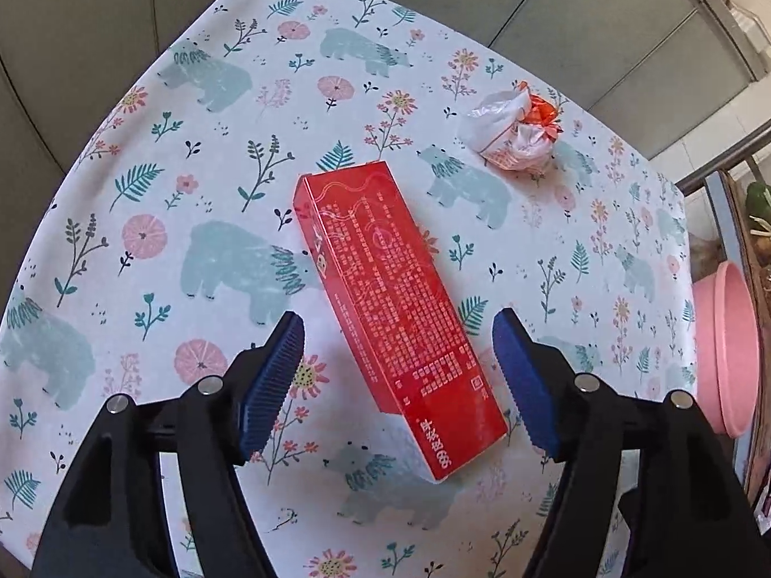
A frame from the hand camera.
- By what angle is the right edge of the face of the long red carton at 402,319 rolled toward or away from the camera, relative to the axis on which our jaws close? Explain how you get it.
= Normal (right, down, forward): x=0.33, y=-0.23, z=-0.92
Line between the fingertips: x=1.00, y=0.01, z=-0.03
Result: 21° away from the camera
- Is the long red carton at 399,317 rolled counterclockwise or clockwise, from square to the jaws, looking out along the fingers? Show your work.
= Ends: upper 331,163; lower 472,466
Axis, lower to upper (right, down, forward): x=-0.41, y=-0.91, z=0.08
Fingers: x=0.03, y=-0.43, z=0.90
Result: counterclockwise
